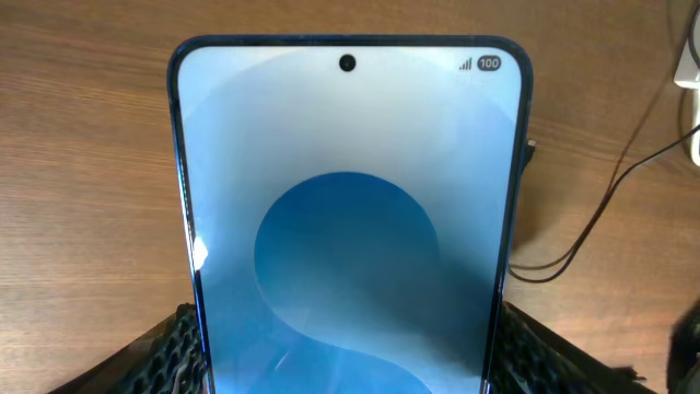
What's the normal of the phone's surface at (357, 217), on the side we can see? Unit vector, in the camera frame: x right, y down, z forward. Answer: x=-0.02, y=0.26, z=-0.97
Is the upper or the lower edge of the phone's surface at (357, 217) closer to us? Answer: upper
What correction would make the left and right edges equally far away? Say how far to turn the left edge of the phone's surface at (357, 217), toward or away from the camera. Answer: 0°
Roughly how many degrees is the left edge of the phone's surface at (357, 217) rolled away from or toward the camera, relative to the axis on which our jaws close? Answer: 1° away
